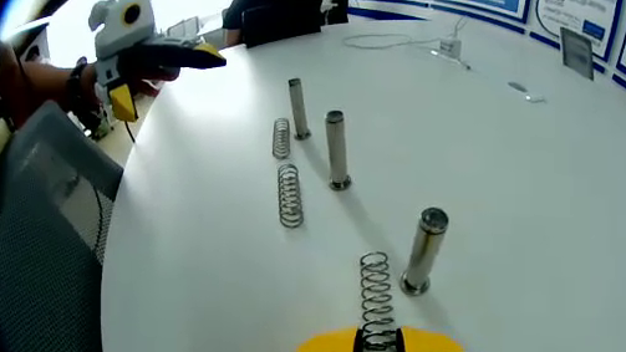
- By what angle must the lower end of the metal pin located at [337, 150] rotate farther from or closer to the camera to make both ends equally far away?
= Turn it 37° closer to the camera.
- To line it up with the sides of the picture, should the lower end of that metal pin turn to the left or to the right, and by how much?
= Turn it 4° left.
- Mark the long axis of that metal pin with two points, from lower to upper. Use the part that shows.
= [340, 189] and [334, 110]
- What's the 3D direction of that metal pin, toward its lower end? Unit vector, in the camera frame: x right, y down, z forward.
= (0.13, 0.75, 0.65)
